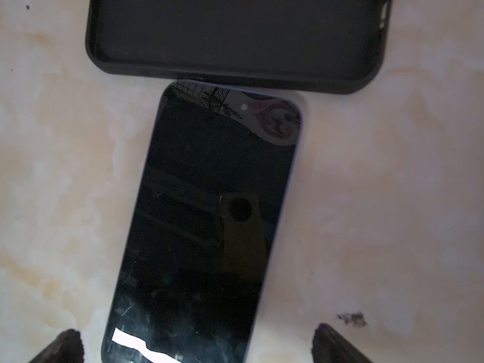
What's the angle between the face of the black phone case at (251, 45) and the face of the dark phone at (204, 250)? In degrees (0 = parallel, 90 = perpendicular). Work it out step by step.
Normal (right, down, forward): [0.03, -0.15, -0.99]
Other normal: [0.02, -0.12, -0.99]
Result: 2 degrees
